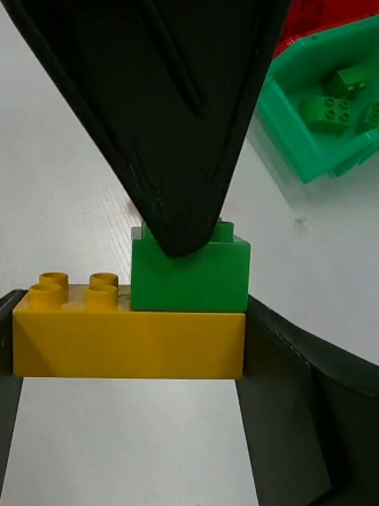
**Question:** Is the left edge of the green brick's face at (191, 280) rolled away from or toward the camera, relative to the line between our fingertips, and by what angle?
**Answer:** 2° toward

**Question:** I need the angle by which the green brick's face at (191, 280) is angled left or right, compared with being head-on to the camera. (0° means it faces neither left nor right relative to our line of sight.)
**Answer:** 9° right

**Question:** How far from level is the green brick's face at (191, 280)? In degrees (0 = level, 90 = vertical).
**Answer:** 32°

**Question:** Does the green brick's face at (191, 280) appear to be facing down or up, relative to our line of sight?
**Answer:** down

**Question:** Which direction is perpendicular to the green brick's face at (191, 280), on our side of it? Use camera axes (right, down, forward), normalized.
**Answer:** [0.14, 0.16, -0.98]

